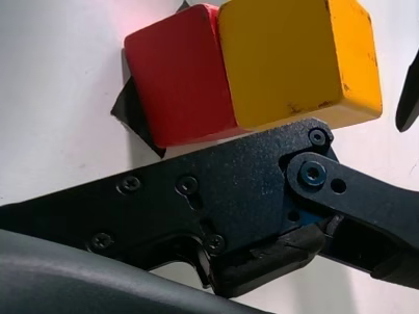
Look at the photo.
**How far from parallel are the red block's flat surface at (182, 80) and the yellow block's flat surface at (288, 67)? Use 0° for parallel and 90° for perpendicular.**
9 degrees

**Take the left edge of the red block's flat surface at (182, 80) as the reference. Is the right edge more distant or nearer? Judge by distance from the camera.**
nearer

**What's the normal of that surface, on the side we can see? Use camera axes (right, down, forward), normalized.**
[-0.61, 0.16, -0.78]

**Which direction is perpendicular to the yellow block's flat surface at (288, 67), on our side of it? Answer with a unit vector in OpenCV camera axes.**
[-0.64, 0.01, -0.77]

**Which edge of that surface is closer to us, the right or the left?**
the right edge

